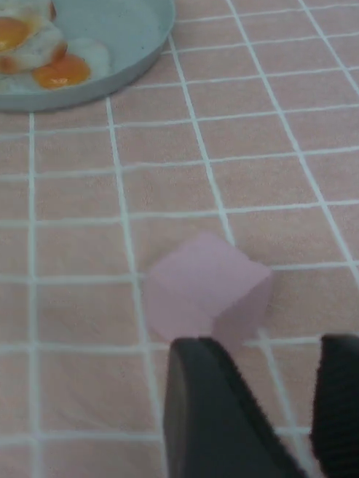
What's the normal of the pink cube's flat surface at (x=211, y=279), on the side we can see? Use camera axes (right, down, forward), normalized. x=0.04, y=-0.70, z=-0.72
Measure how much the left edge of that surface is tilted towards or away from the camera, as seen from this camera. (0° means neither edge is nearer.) Towards by 6 degrees.
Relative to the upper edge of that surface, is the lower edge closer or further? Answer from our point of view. Closer.
